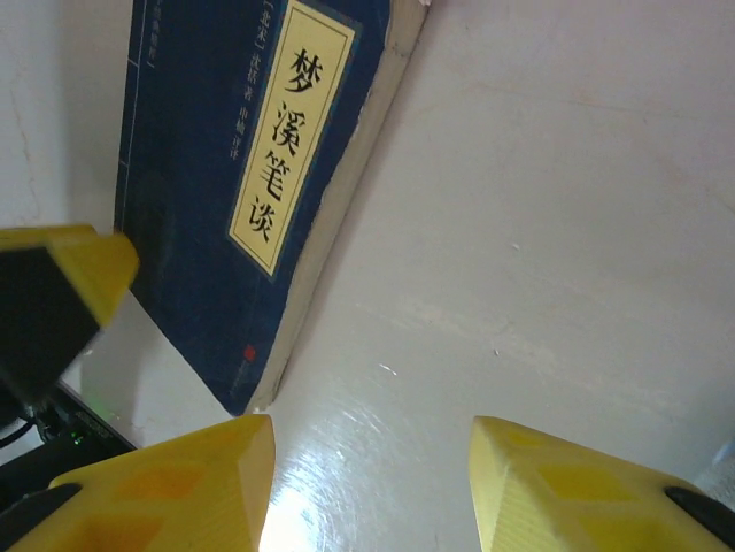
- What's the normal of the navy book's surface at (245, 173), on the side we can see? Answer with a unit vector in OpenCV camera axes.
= x=-0.57, y=0.24, z=-0.79
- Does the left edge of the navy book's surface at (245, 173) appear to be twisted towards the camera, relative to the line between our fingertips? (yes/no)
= no
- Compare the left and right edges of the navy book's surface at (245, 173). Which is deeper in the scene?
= the left edge
